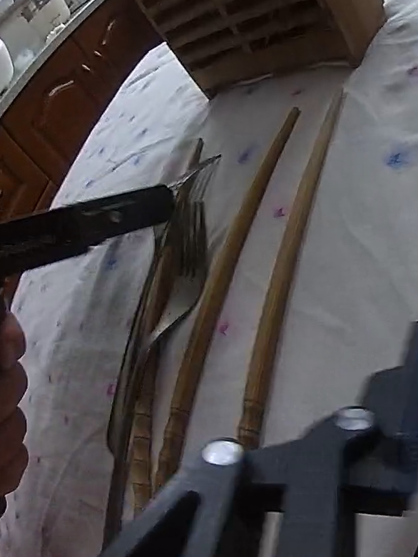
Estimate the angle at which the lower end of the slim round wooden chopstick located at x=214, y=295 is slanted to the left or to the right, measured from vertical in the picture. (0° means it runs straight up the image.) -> to the left by 19 deg
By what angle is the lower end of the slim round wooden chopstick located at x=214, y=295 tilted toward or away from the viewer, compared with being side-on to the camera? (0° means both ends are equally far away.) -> toward the viewer by 19 deg
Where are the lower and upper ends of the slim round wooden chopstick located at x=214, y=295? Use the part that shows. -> x=164, y=491 and x=296, y=107
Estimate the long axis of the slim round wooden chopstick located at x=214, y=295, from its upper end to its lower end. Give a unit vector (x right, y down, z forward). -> [-0.37, 0.88, -0.30]
